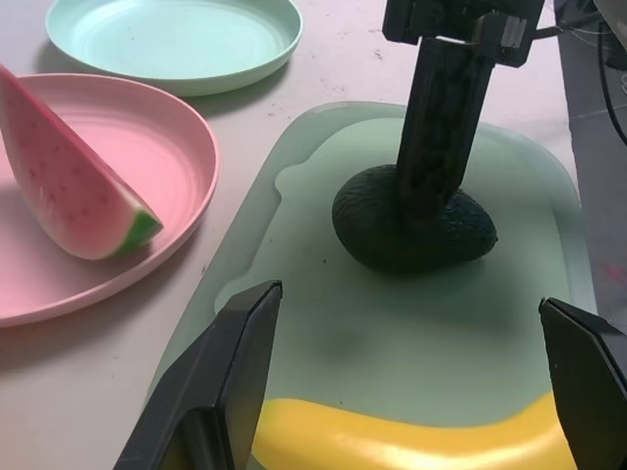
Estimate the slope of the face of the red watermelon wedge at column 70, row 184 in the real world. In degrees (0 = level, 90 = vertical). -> 61 degrees
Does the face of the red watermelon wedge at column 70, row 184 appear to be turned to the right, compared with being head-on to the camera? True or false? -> false
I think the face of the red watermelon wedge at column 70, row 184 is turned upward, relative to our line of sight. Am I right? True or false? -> false
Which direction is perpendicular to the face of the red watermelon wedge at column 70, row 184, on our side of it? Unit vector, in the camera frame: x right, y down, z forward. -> x=-0.49, y=0.18, z=-0.85
